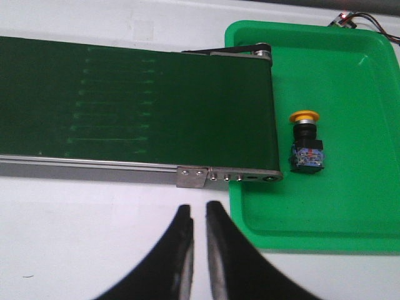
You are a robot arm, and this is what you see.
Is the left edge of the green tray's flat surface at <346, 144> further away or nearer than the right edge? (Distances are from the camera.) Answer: Nearer
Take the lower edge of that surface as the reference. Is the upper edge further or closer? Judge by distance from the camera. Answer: Further
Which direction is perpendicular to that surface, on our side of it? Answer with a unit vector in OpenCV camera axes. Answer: x=0.12, y=-0.41, z=-0.91
